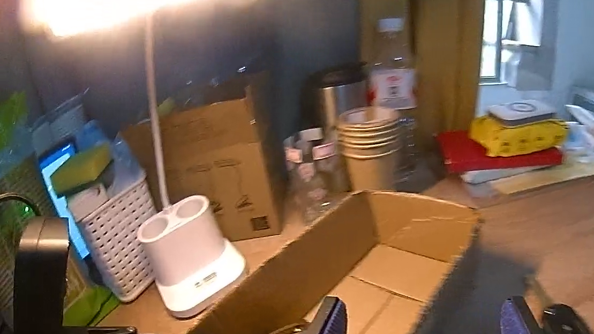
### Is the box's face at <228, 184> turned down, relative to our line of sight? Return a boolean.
true

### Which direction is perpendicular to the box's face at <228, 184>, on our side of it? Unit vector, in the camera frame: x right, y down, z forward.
x=-0.05, y=0.41, z=-0.91

